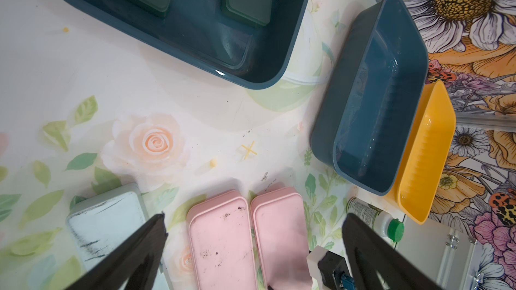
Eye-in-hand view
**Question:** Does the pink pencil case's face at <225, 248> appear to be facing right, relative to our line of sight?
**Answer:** yes

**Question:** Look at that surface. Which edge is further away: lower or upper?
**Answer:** the lower edge

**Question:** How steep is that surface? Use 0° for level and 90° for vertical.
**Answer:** 1 deg

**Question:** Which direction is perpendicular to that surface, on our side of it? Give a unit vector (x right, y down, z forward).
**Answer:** [0.49, 0.19, -0.85]

